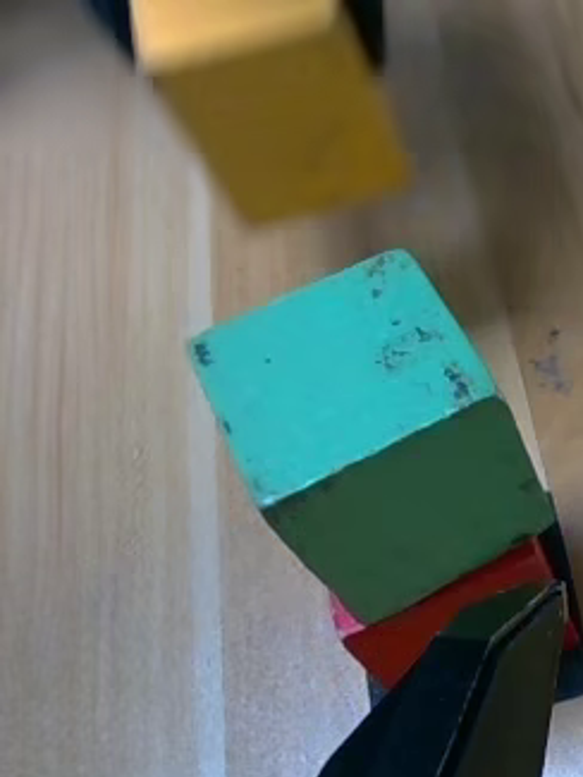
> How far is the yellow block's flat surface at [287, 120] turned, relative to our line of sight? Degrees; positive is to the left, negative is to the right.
-5
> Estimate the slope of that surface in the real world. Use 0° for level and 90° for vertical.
89°
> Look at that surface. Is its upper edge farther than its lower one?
no
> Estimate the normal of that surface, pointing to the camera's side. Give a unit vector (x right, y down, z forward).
[0.11, 0.67, -0.73]
